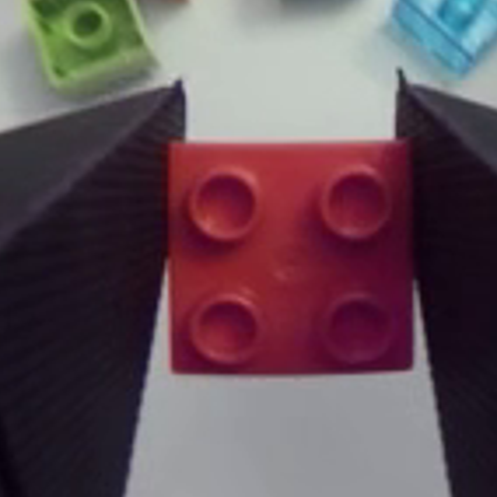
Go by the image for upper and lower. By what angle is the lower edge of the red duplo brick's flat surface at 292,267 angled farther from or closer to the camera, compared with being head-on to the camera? 7° farther.
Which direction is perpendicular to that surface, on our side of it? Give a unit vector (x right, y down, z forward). (-0.04, 0.10, -0.99)
